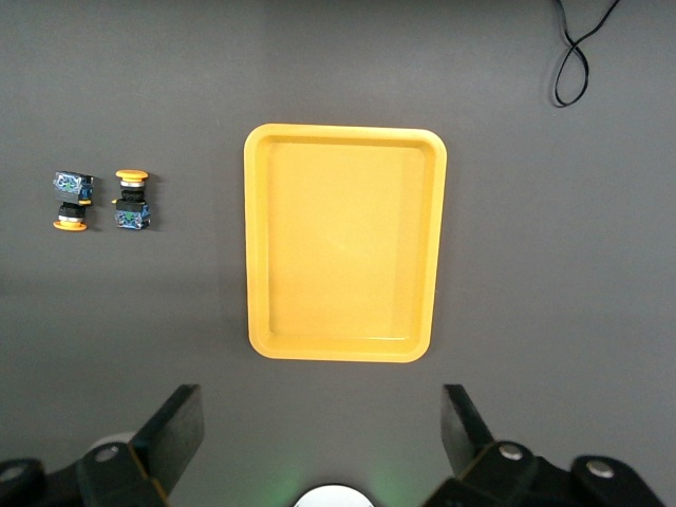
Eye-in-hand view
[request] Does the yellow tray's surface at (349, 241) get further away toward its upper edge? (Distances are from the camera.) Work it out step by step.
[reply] Normal (right, down, forward): x=-0.01, y=0.25, z=-0.97
Result: no
